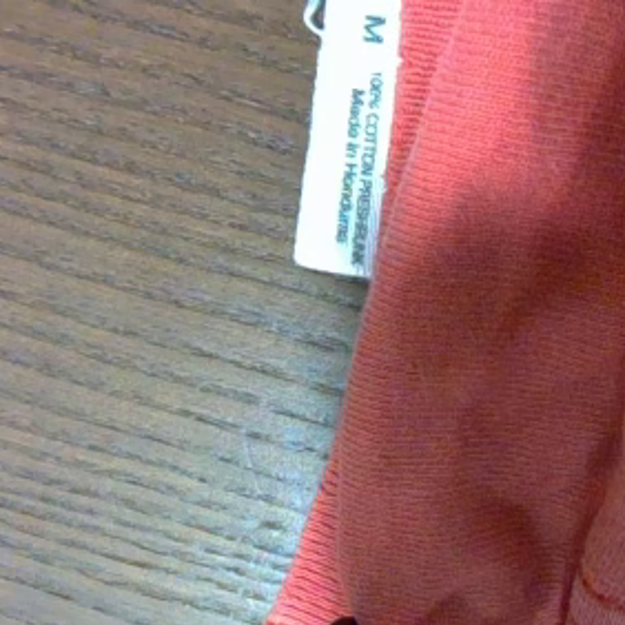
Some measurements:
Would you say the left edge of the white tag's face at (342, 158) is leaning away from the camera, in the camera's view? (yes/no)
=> Yes
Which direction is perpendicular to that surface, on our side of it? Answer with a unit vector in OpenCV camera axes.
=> x=-0.35, y=0.15, z=-0.93
